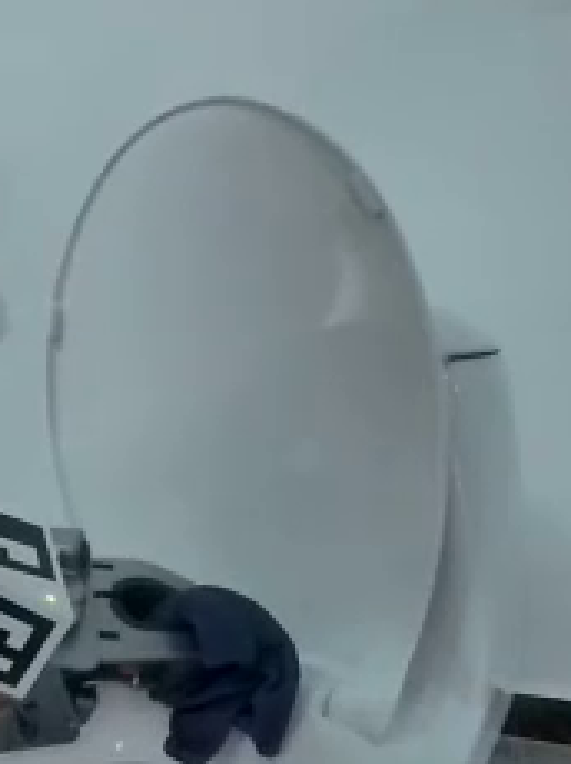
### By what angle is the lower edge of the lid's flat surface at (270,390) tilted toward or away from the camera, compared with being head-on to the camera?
toward by 1 deg

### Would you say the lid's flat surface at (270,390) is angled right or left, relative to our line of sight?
left

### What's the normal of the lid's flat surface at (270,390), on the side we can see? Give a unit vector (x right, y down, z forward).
[-0.51, -0.02, -0.86]

